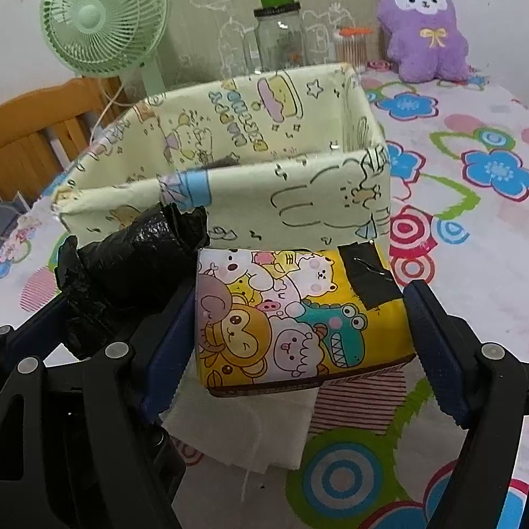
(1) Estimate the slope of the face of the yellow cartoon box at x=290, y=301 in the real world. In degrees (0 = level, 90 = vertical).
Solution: 16 degrees
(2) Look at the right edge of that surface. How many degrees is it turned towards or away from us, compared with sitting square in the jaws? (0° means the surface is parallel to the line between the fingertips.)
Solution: away from us by 7 degrees
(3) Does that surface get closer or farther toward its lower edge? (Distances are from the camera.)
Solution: closer
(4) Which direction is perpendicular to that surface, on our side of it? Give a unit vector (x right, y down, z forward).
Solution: (0.03, -0.57, -0.82)
